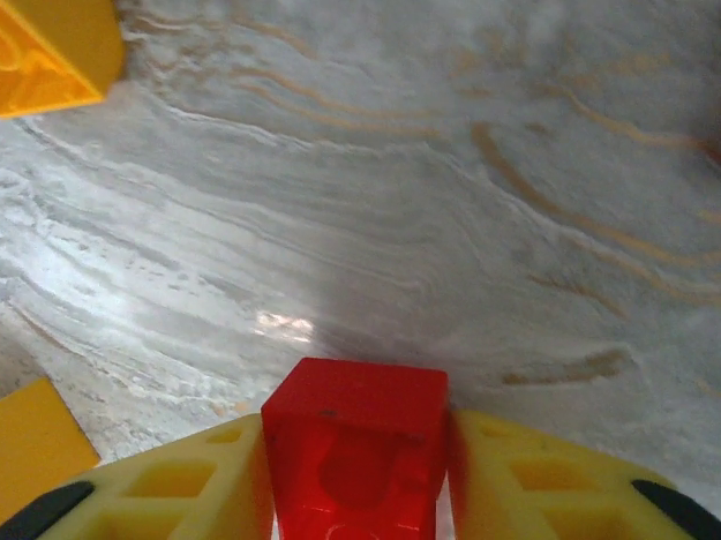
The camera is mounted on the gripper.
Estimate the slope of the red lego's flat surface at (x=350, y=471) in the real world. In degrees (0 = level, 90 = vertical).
5 deg.
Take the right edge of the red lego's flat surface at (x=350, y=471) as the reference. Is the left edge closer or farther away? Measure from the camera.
Farther away.
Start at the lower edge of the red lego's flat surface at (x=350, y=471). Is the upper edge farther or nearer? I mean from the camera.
Nearer.
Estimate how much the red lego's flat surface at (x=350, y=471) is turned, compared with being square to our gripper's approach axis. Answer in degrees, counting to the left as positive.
14
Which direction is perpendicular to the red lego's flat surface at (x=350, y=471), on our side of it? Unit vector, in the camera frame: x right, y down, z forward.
(-0.24, 0.24, -0.94)
